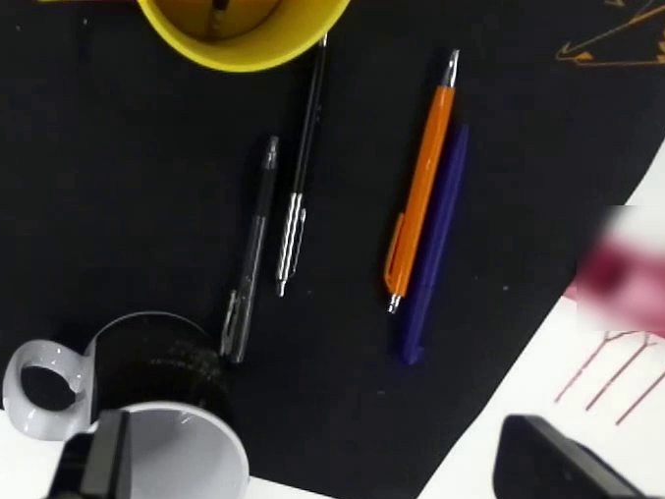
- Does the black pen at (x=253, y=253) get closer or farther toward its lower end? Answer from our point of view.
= Farther.
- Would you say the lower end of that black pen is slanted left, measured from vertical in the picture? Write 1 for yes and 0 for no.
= 1
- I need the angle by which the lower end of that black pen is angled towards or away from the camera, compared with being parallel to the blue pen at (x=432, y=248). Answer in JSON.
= {"direction": "away", "degrees": 2}
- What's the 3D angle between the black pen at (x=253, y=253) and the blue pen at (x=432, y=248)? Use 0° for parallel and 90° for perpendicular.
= 4 degrees.
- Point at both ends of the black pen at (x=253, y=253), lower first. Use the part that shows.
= (x=230, y=363) and (x=277, y=136)
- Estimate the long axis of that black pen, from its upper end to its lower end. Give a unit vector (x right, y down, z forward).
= x=-0.23, y=0.93, z=0.28
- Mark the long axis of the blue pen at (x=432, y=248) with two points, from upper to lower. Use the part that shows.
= (x=463, y=124) and (x=403, y=363)
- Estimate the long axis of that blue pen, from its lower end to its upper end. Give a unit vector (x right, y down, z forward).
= x=0.16, y=-0.95, z=-0.26
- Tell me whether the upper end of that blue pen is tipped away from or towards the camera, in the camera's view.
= Towards.
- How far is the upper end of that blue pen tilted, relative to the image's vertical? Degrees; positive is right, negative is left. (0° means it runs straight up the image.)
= 14
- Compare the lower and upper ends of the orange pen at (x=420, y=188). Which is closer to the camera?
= Upper.
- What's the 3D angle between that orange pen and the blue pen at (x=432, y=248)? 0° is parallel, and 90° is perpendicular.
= 2 degrees.
